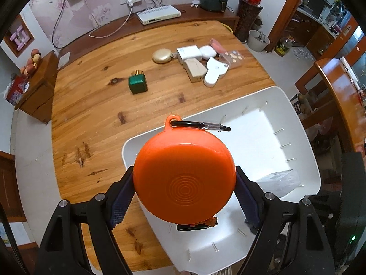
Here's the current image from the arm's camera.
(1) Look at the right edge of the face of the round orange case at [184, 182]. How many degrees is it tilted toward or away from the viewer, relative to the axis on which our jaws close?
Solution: 1 deg away from the viewer
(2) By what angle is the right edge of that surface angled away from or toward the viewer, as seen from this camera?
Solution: 2 deg away from the viewer
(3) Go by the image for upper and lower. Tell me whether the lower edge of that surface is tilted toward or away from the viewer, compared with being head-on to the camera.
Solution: Away from the viewer
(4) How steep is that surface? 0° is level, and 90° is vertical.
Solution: 24 deg
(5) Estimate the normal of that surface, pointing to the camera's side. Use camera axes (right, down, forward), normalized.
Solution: [0.02, 0.16, -0.99]
